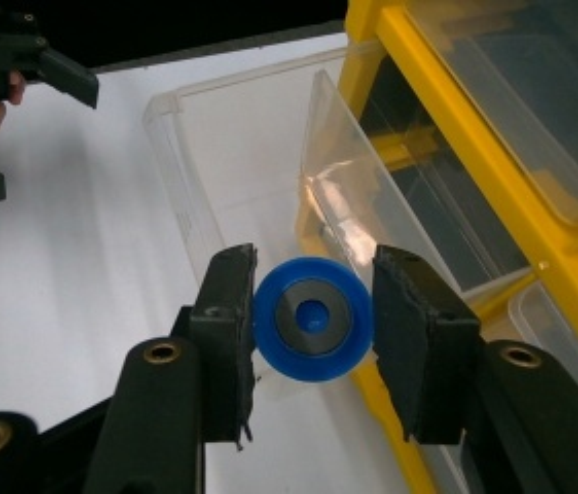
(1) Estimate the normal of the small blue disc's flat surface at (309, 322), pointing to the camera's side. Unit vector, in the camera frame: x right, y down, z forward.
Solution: (-0.03, -0.25, -0.97)
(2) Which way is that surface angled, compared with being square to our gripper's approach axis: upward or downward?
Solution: upward
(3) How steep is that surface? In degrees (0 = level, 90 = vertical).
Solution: 16°
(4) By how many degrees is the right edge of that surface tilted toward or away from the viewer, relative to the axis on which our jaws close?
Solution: toward the viewer by 4°
